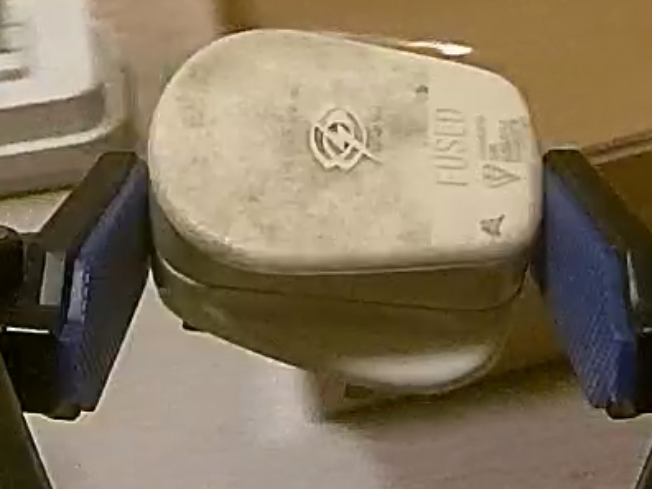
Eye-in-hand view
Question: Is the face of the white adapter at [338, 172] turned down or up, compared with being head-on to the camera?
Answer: Up.

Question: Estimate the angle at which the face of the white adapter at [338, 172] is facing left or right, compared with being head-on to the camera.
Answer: Right by 3 degrees.

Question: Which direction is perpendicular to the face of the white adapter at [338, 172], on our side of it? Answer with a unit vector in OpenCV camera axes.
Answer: [0.04, -0.44, -0.90]

